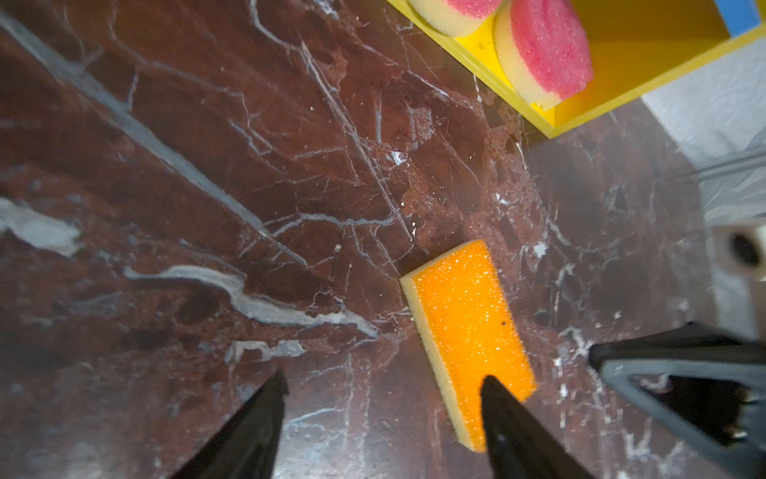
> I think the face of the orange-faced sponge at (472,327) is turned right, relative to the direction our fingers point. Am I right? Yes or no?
yes
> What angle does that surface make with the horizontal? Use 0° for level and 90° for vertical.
4°
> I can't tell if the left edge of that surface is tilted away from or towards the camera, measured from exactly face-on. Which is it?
towards the camera
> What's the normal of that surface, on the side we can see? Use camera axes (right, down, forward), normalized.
[0.43, -0.17, -0.89]
